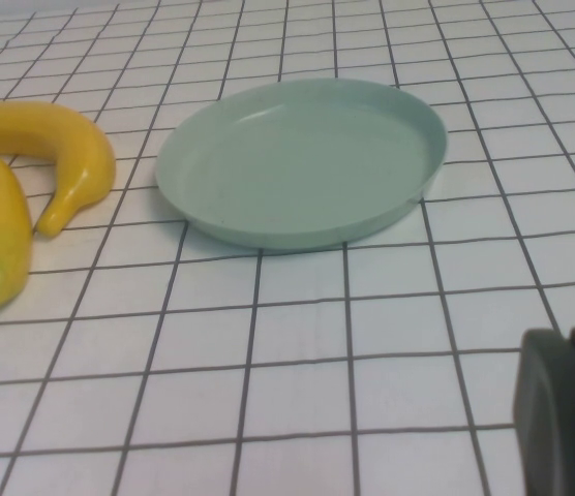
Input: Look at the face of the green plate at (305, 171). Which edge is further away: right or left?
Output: the left edge
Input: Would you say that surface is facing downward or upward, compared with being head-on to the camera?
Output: upward
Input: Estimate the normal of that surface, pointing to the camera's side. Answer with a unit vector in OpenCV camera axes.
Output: (-0.10, -0.76, -0.64)
